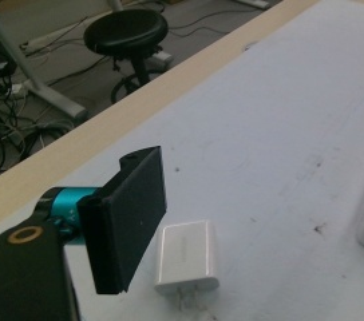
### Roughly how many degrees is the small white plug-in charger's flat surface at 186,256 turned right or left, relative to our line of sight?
Left by 13°.

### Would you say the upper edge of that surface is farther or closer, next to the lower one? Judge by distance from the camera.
Farther.

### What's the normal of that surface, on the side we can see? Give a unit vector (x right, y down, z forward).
[-0.20, -0.66, -0.72]

